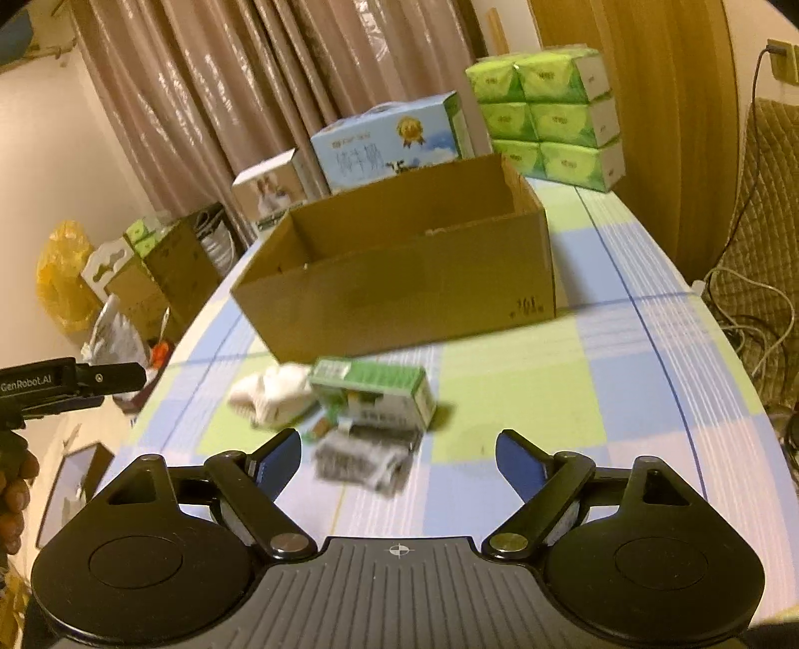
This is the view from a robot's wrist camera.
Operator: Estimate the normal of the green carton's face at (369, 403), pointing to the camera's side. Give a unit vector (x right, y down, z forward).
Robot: (-0.41, 0.57, -0.71)
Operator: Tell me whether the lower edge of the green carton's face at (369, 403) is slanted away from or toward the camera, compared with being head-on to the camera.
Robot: away from the camera
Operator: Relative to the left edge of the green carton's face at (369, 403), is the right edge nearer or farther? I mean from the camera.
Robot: nearer
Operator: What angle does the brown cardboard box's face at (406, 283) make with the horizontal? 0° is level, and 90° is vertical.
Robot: 89 deg
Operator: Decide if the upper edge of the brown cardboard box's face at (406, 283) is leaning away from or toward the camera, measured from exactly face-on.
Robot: toward the camera
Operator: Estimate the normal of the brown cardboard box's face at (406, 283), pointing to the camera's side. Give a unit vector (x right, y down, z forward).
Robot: (-0.06, 0.66, -0.75)
